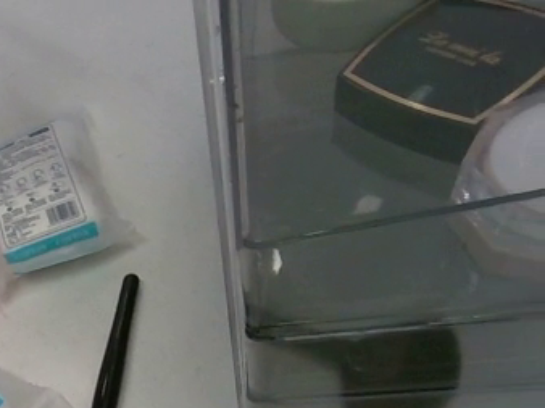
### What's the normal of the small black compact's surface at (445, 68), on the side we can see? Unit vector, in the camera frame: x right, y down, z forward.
(-0.09, -0.64, -0.76)

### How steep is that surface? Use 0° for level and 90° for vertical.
6 degrees

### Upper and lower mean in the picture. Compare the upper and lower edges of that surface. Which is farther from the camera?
Upper

